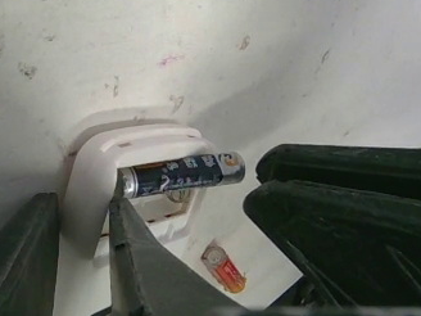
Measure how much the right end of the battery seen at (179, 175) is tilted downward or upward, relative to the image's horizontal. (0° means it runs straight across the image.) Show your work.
Ends: right (244, 166); left (115, 184)
Result: Upward by 8°.
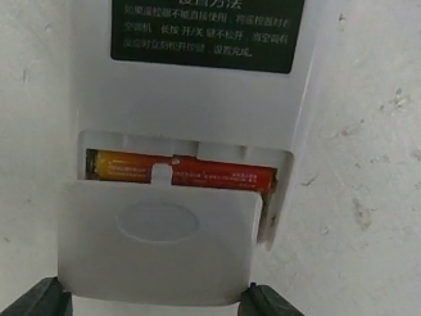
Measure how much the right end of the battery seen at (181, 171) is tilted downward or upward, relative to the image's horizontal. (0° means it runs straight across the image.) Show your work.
Ends: right (275, 179); left (87, 163)
Result: Downward by 5°.
